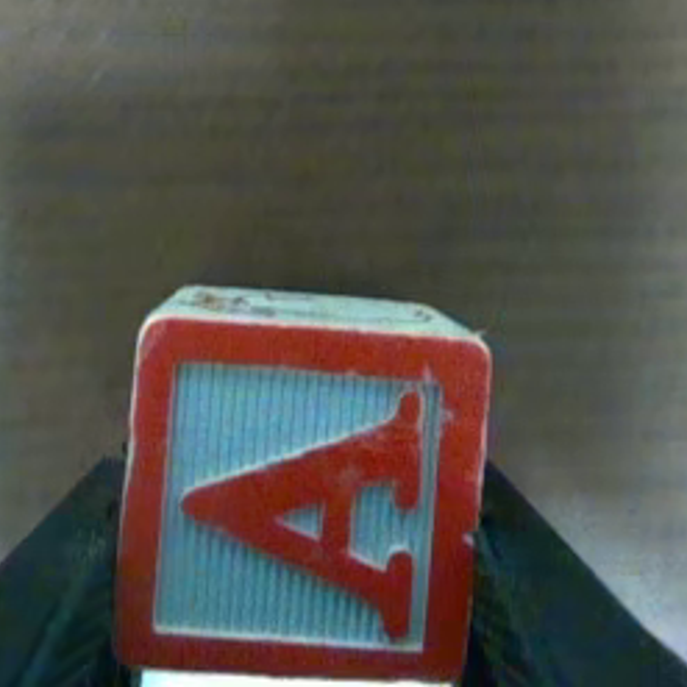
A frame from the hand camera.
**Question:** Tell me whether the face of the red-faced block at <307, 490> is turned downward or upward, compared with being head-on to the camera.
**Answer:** Downward

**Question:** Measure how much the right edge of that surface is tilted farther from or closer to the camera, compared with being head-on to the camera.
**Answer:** 2 degrees farther from the camera

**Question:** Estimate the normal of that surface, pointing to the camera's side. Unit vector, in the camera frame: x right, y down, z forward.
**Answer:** (0.07, 0.11, -0.99)

